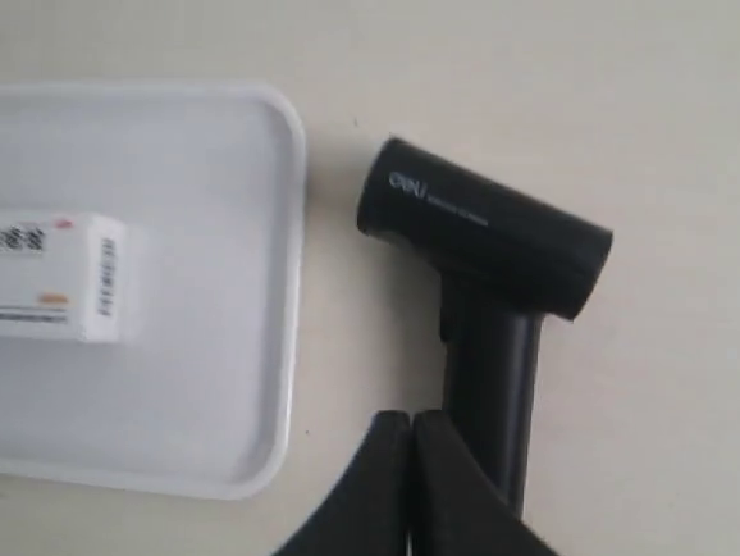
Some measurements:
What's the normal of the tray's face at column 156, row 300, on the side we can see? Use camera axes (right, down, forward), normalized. [-0.24, -0.06, -0.97]
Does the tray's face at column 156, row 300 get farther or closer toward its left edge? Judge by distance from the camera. Farther.
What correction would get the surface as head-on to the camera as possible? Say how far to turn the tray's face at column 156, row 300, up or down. Turn it 2° down.
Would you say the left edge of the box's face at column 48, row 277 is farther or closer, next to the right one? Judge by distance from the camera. Farther.
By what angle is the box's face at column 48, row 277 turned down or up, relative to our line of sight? 5° up.
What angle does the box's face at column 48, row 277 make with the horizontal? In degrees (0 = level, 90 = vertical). 1°.
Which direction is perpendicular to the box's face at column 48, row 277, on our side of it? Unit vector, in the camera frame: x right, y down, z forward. [-0.22, -0.07, -0.97]
